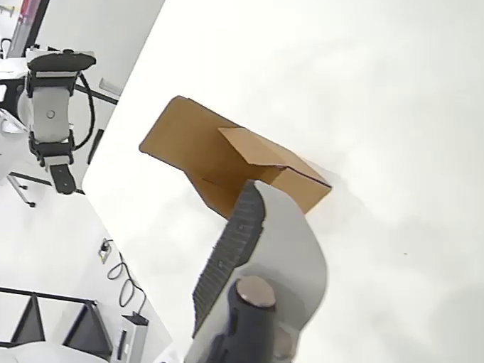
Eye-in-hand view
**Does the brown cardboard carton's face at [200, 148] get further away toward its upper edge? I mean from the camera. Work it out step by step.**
Normal (right, down, forward): (0.37, 0.53, -0.76)
Result: No.

